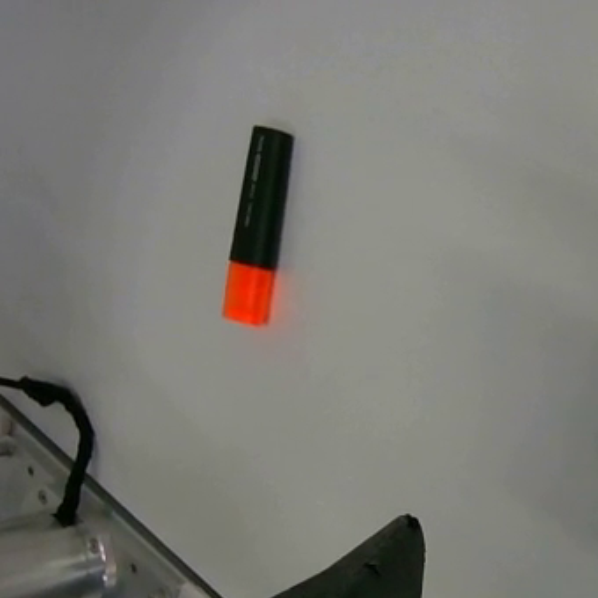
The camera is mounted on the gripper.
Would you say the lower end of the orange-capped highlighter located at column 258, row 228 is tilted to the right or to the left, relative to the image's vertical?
To the left.

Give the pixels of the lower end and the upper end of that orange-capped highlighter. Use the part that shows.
column 244, row 323 and column 274, row 129

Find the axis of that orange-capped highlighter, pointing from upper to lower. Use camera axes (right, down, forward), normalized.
x=-0.18, y=0.97, z=0.14

